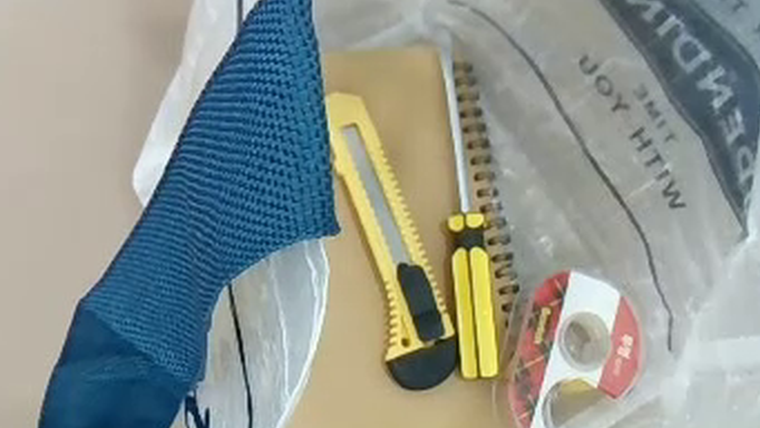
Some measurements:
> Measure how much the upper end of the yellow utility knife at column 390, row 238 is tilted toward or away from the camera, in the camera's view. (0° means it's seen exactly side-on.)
Away by 6°
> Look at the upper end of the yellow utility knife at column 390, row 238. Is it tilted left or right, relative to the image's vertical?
Left
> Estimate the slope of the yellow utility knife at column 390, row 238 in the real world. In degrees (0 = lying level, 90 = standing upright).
0°
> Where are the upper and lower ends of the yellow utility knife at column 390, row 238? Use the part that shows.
column 336, row 92 and column 439, row 385
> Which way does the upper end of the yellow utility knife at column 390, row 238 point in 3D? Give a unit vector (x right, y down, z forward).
x=-0.33, y=-0.94, z=0.13
